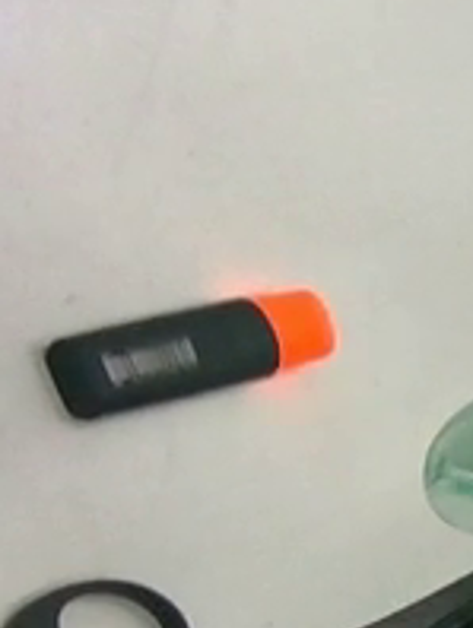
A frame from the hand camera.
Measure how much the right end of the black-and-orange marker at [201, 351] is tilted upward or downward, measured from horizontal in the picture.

Up by 14°

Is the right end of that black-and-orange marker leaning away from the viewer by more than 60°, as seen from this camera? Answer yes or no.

No

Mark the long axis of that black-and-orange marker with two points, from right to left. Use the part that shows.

[333, 319] and [53, 387]

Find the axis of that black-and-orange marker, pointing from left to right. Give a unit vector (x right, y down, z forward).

[0.62, -0.17, 0.77]

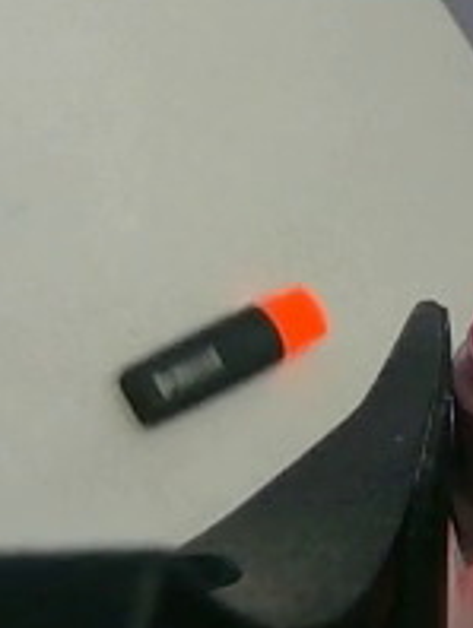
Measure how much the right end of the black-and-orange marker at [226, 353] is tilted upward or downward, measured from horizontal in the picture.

Up by 27°

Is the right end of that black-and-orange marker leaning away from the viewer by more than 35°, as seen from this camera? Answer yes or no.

Yes

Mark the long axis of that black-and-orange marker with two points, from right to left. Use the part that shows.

[320, 305] and [128, 403]

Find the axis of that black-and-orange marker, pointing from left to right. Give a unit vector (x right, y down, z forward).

[0.64, -0.31, 0.70]

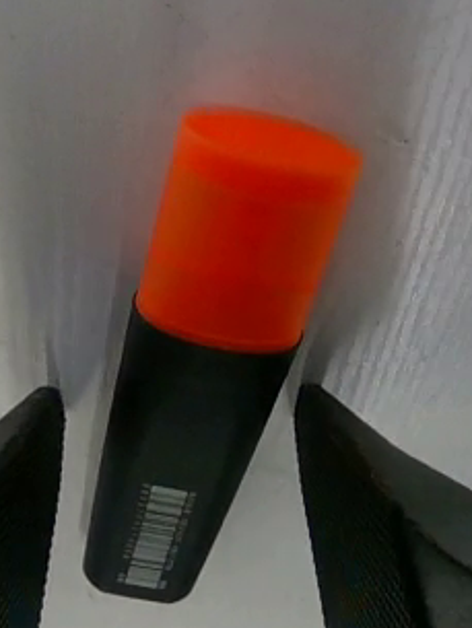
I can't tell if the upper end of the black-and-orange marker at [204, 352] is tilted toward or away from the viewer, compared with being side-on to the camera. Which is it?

Toward

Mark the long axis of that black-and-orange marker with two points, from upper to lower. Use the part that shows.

[273, 115] and [132, 599]

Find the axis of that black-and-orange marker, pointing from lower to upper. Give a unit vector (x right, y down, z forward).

[0.24, -0.77, -0.59]

